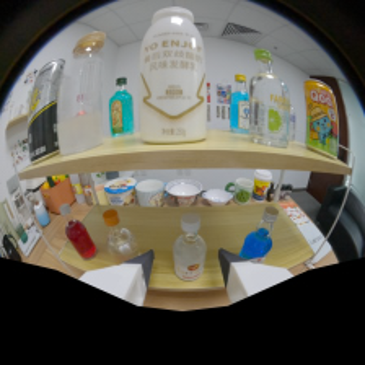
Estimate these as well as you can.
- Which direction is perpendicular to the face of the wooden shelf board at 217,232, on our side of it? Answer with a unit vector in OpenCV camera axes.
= (-0.02, -0.91, -0.41)
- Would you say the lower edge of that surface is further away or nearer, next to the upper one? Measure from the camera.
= nearer
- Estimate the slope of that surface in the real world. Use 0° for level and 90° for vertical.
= 0 degrees
